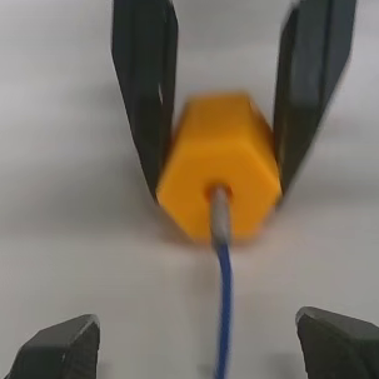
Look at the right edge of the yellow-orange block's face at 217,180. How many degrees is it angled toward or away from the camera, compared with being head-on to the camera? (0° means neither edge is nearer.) 2 deg toward
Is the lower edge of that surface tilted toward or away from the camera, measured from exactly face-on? away
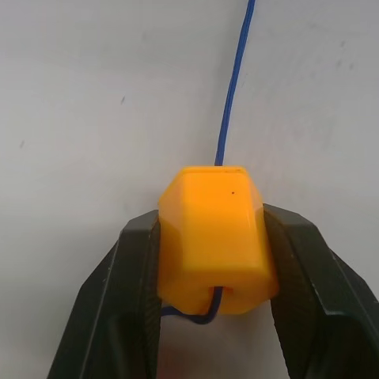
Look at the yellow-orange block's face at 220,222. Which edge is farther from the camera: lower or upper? upper
